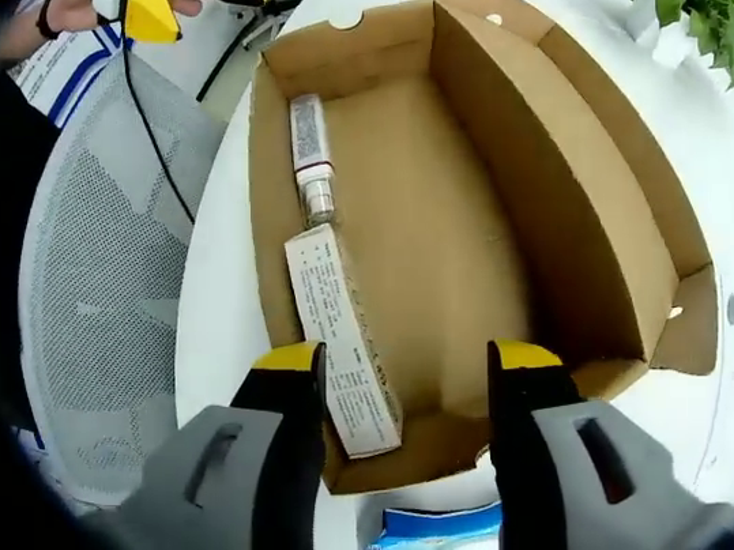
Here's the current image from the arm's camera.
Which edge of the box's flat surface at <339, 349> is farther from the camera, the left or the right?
left

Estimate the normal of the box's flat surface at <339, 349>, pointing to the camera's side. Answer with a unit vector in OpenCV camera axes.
[-0.14, -0.19, -0.97]

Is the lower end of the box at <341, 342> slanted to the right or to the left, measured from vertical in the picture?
right

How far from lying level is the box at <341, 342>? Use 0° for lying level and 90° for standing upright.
2 degrees

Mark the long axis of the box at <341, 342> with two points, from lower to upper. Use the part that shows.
<385, 451> and <308, 228>

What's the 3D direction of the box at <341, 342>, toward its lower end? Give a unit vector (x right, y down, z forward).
[0.31, 0.93, -0.21]

